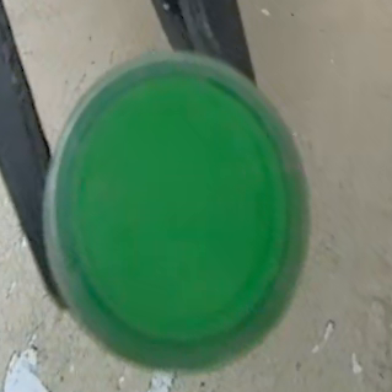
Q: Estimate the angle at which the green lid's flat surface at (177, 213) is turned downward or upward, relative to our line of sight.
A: 3 deg up
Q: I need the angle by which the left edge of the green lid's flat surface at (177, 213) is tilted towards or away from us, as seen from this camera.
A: 4 deg towards
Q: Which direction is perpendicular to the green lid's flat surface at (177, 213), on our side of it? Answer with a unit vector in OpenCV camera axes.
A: x=0.08, y=-0.07, z=-0.99
